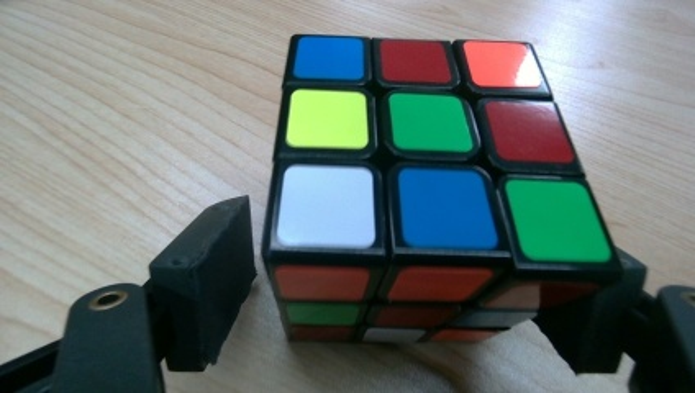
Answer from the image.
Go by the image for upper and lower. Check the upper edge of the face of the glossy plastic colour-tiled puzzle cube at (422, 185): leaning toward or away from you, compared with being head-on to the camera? away from me
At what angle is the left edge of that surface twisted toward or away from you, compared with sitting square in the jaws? 3° toward me
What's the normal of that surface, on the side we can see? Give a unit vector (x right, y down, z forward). x=0.06, y=-0.52, z=-0.85
